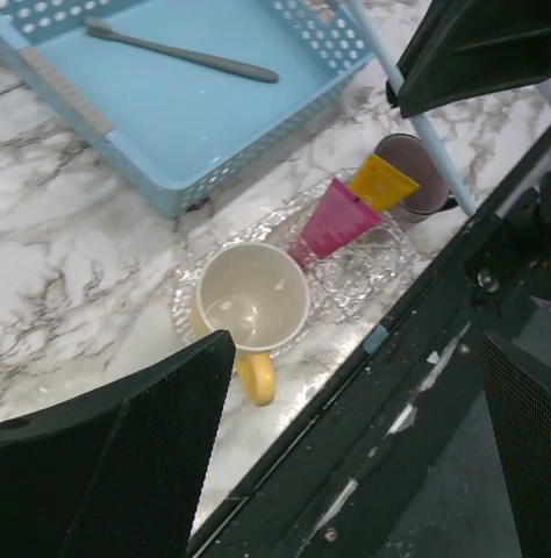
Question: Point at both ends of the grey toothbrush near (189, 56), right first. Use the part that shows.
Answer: (278, 78) and (85, 28)

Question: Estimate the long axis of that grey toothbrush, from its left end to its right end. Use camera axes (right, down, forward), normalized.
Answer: x=0.97, y=0.07, z=0.22

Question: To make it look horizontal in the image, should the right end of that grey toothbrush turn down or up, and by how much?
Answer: Turn it 14° up

